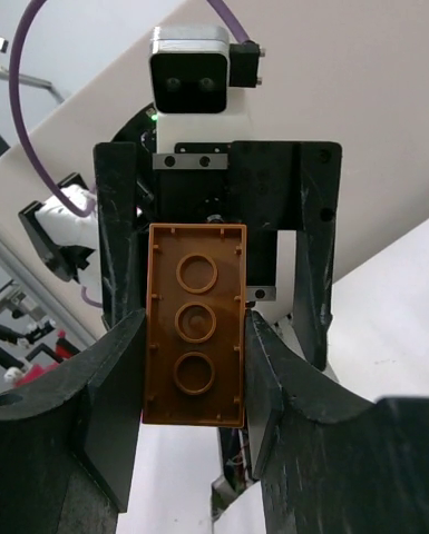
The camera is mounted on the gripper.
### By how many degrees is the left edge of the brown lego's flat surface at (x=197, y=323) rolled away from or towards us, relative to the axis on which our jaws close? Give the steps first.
Normal (right, down, forward): (-0.02, -0.24, -0.97)
Line between the fingertips: (1.00, 0.00, 0.00)
Result: 1° away from us.

